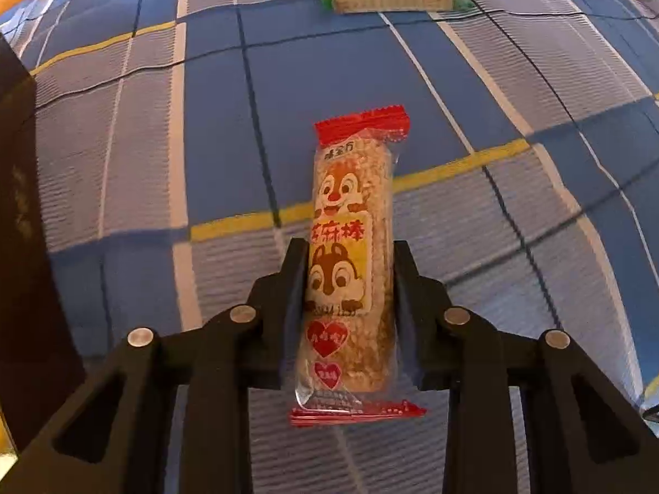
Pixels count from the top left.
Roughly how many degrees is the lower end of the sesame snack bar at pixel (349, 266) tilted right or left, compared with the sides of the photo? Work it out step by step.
Ends: lower (340, 427); upper (357, 103)
Result: Left by 3°.
